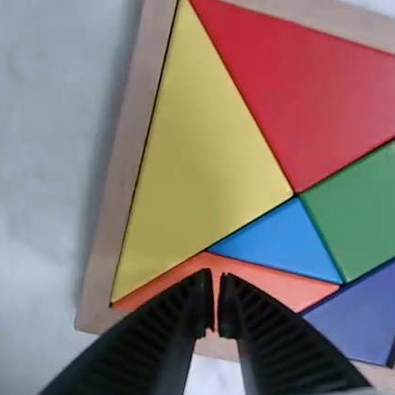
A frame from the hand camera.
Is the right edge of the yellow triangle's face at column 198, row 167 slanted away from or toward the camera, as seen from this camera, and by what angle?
3 degrees toward the camera.

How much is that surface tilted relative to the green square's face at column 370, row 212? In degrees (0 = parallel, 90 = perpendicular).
1 degree.

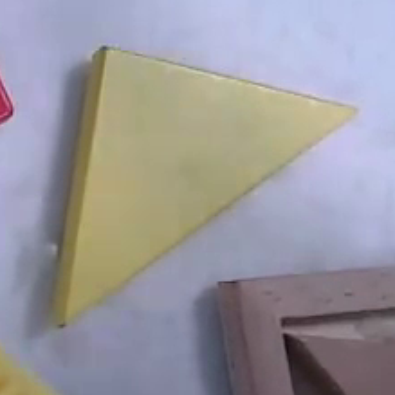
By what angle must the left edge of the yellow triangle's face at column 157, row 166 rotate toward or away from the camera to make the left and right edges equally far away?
Turn it 26 degrees away from the camera.

